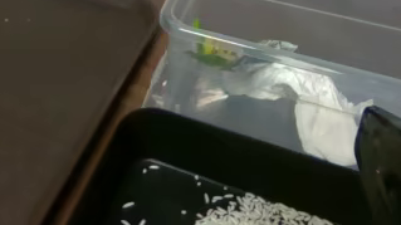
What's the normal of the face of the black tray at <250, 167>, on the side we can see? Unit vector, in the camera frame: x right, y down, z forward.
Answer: [-0.22, 0.54, -0.81]
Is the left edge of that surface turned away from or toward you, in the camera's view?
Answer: away
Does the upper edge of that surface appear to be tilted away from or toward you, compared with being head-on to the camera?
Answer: toward
